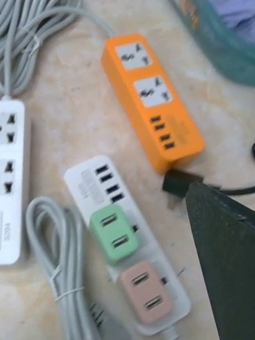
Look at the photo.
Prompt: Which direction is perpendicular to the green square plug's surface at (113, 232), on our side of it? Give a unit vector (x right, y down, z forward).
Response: (0.09, -0.38, -0.92)

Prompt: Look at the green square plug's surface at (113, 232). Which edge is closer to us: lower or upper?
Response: The lower edge.

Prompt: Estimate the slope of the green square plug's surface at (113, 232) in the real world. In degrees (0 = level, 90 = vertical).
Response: 2°.

